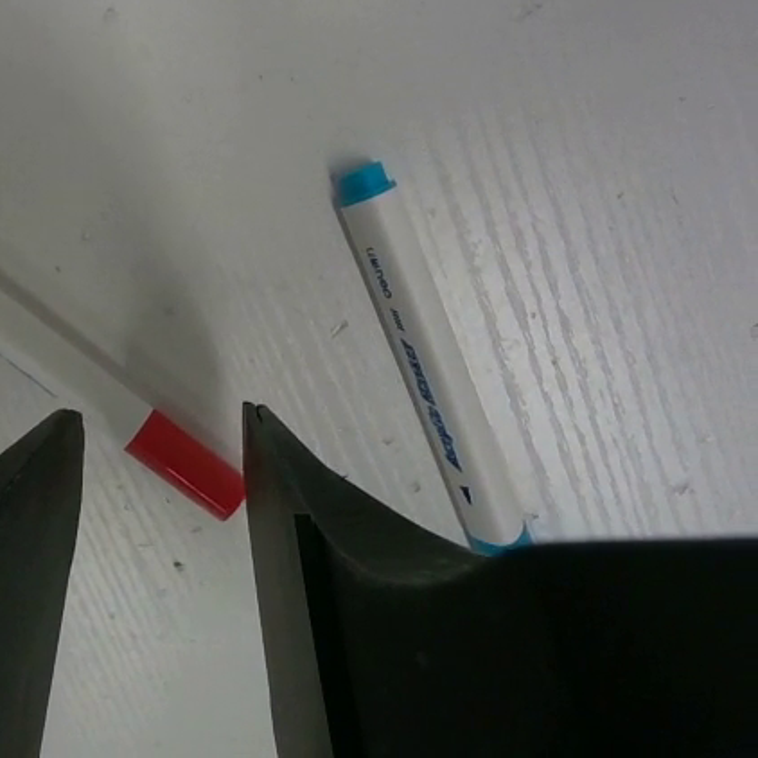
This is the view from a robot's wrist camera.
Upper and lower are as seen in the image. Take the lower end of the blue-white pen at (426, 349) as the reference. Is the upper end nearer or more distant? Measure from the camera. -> nearer
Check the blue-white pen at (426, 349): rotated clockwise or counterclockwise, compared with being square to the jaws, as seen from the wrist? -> counterclockwise
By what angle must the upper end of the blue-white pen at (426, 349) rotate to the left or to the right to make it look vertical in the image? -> turn it to the right by 21 degrees
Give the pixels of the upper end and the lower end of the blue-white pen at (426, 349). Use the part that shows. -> (352, 160) and (504, 551)
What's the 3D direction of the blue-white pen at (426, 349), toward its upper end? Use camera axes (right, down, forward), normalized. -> x=-0.34, y=-0.88, z=-0.32
